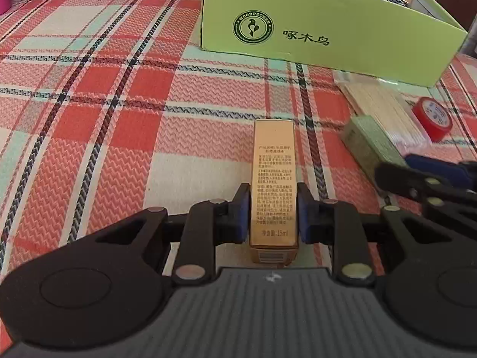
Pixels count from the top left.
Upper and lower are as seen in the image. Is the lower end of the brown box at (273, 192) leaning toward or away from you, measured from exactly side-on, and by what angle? toward me by 32 deg
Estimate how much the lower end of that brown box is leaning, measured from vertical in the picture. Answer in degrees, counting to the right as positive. 1
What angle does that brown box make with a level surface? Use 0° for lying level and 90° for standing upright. 2 deg
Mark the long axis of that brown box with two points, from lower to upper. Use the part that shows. (275, 265) and (272, 119)
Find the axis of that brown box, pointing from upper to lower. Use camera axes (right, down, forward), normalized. [-0.06, 0.84, -0.53]
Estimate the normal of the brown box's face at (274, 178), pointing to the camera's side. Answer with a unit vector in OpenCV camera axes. [-0.14, -0.55, -0.82]
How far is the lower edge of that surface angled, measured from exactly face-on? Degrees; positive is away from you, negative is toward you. -34
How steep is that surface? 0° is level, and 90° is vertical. 15 deg
